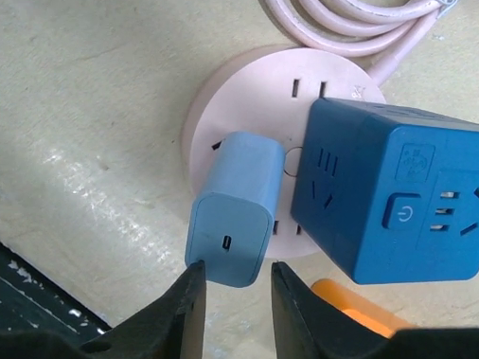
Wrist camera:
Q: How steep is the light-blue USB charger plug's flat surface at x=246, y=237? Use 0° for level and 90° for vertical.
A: 22°
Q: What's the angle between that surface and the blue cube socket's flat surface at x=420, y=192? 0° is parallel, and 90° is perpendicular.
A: 22°
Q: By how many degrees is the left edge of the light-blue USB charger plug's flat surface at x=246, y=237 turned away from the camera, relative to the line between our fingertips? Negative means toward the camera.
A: 7
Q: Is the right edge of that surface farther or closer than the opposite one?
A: closer
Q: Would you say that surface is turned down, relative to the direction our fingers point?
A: no
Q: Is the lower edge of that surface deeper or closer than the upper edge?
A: deeper
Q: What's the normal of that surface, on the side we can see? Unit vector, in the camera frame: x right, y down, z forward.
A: (-0.14, 0.42, -0.90)
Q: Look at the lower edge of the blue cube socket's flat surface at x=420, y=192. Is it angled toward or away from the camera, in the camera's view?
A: away
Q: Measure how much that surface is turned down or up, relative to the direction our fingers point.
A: 25° up
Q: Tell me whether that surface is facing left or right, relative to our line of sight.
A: right
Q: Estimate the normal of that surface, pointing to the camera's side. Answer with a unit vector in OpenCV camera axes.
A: (0.23, 0.31, -0.92)
